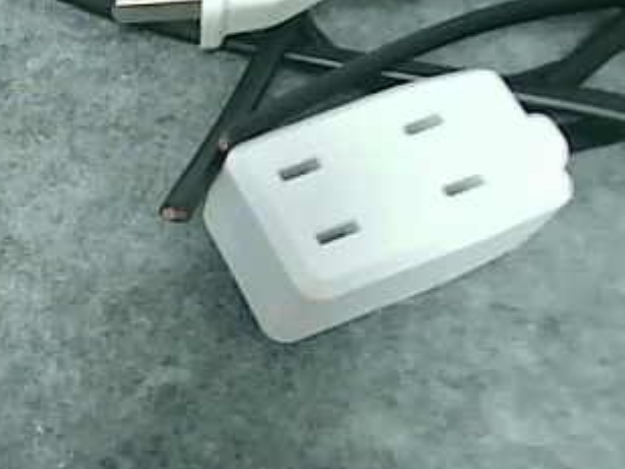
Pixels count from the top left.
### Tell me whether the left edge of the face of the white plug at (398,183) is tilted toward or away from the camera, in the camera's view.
Toward.

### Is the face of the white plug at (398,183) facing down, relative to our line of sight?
No.

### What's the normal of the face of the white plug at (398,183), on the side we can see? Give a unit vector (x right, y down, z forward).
x=0.28, y=-0.48, z=-0.83

